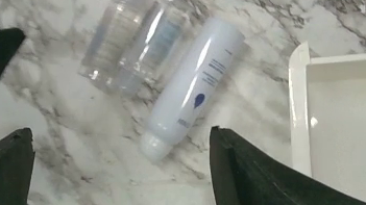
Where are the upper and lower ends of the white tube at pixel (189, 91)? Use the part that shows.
(230, 23) and (148, 158)
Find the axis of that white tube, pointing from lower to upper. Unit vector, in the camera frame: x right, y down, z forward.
[0.52, -0.85, -0.03]
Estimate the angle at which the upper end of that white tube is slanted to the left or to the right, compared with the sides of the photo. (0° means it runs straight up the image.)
right by 32°
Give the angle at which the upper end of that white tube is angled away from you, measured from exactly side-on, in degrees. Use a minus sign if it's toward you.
0
